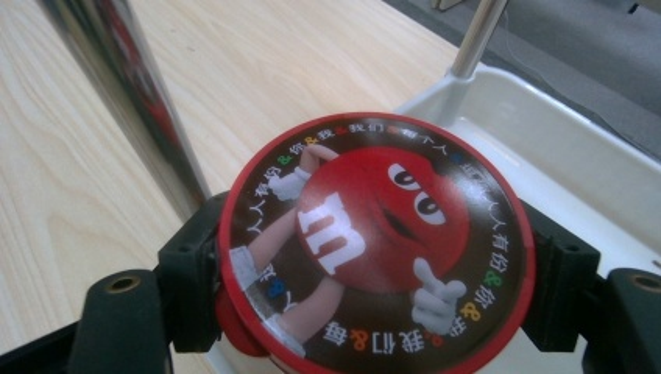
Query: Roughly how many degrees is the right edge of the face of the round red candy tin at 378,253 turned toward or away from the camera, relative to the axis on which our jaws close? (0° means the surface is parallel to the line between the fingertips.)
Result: 2 deg away from the camera
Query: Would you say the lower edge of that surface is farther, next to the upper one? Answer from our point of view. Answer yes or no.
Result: no
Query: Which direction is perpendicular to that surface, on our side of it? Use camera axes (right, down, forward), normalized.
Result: (0.05, -0.52, -0.85)
